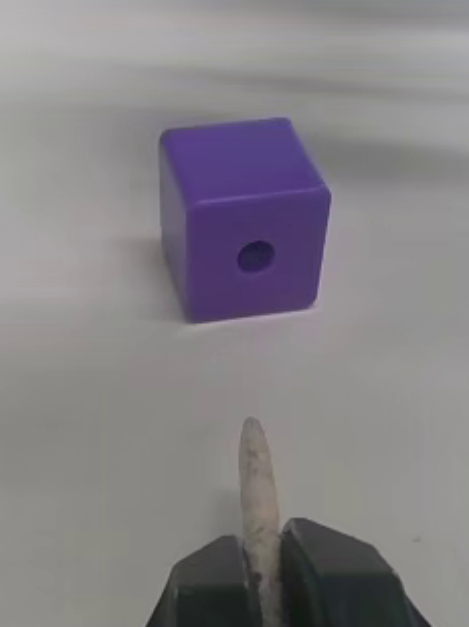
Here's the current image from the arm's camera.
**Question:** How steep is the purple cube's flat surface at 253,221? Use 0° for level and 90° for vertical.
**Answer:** 87°

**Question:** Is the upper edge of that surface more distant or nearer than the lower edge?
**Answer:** nearer

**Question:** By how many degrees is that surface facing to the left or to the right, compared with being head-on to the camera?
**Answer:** 15° to the right

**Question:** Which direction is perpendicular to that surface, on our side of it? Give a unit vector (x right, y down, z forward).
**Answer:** (0.22, 0.56, -0.80)

